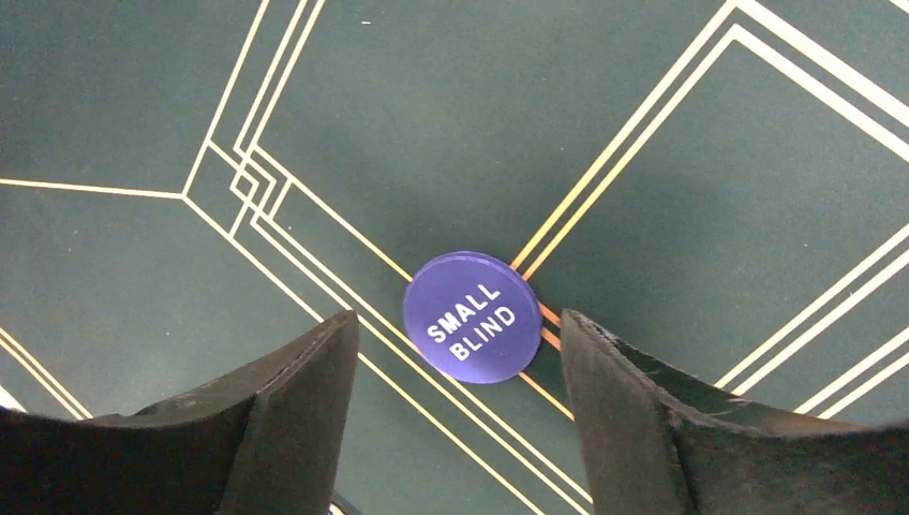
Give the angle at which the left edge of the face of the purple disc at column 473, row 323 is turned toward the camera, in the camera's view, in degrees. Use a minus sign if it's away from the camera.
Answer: -19
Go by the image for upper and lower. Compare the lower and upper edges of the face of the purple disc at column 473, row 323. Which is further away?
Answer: Lower
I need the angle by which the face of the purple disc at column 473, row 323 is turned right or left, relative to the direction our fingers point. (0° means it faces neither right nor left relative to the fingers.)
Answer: 22 degrees left
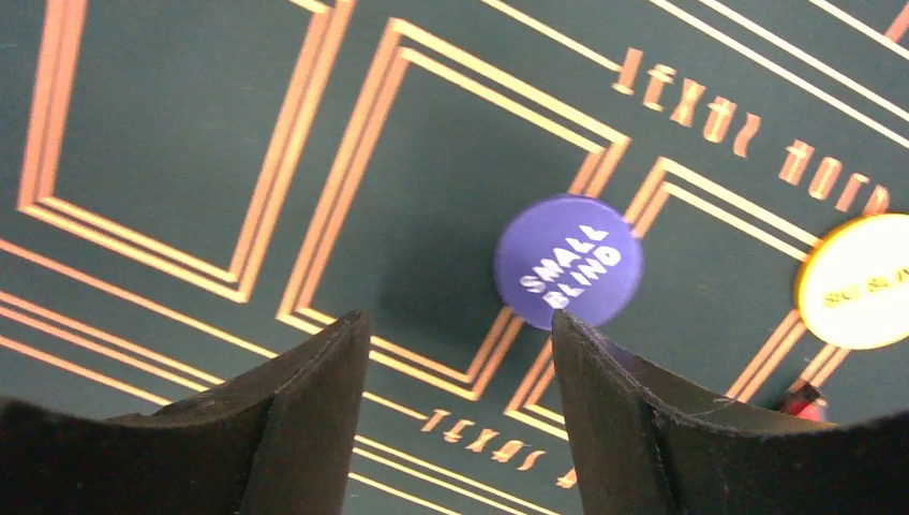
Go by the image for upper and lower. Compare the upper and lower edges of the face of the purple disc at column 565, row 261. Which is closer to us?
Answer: Upper
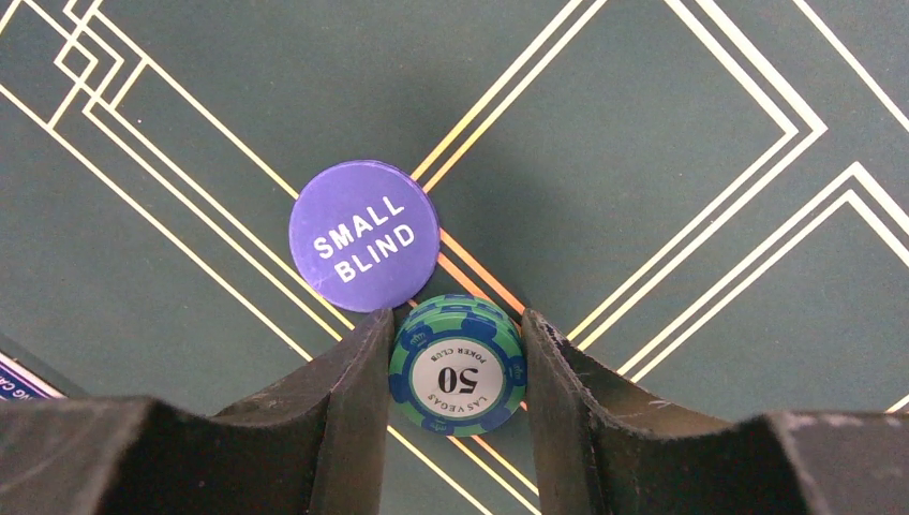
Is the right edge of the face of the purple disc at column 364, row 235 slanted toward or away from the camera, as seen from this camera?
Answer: Toward
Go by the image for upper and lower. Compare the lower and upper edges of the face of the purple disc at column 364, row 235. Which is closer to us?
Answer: Upper
